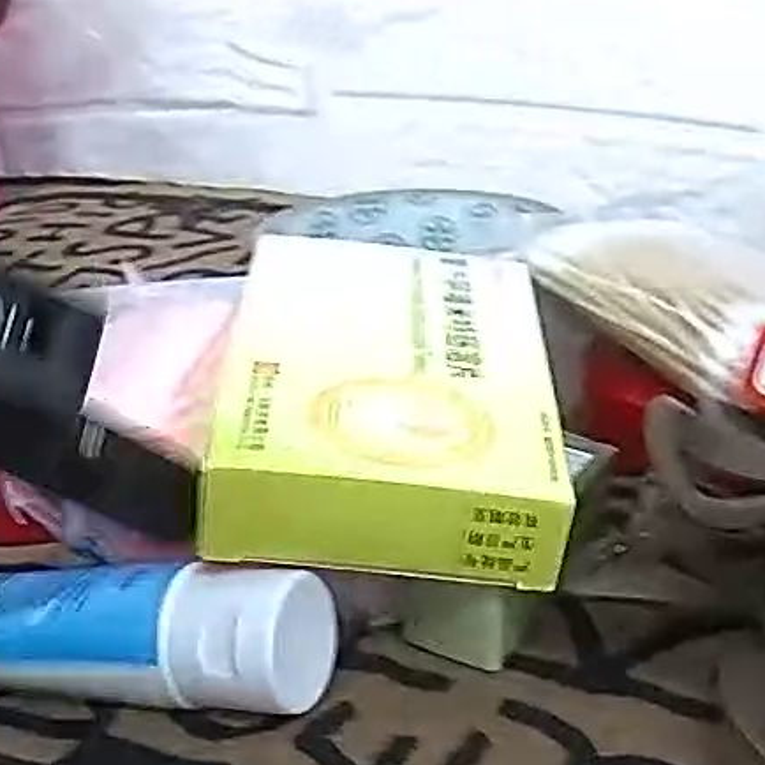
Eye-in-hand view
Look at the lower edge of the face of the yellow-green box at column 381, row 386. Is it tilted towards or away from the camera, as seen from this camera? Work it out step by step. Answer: Normal (right, down, forward): [0.08, -0.89, -0.45]
Result: towards
